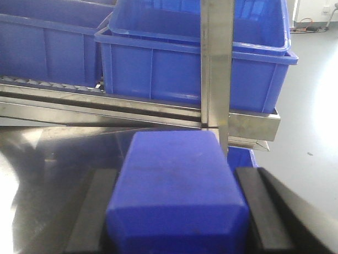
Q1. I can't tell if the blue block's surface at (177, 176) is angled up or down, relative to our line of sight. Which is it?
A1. Up

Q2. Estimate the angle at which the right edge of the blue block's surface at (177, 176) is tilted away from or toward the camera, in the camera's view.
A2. 3° toward

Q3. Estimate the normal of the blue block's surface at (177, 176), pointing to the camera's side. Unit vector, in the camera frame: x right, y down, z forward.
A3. (-0.04, -0.91, -0.41)

